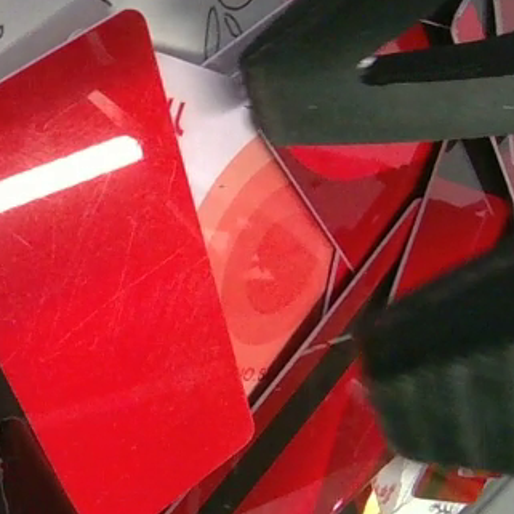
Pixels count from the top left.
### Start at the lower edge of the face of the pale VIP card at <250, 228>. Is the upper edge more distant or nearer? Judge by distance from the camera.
Nearer.

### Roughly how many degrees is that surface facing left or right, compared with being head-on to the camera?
51 degrees right.

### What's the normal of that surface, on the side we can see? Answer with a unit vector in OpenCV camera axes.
(0.74, 0.34, -0.58)

